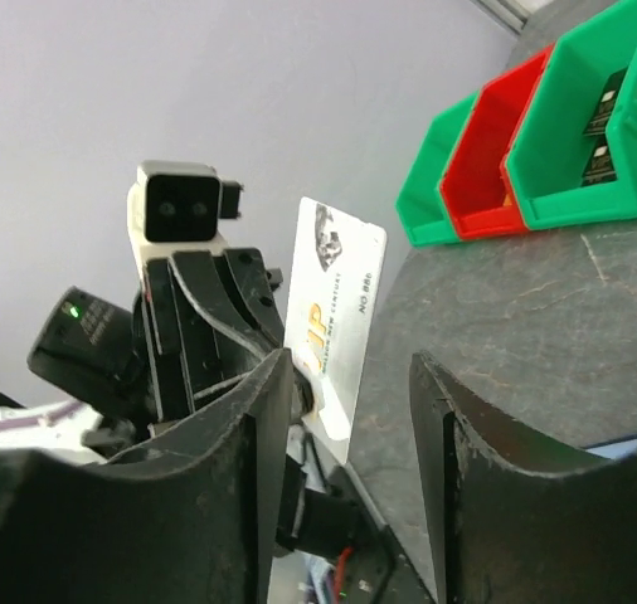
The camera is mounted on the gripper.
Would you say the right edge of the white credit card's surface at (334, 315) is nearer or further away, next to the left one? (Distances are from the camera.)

nearer

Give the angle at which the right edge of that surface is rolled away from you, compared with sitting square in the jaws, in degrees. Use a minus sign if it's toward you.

-57

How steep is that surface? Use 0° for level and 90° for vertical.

31 deg

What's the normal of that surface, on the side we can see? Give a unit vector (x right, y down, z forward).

(-0.87, 0.07, -0.49)

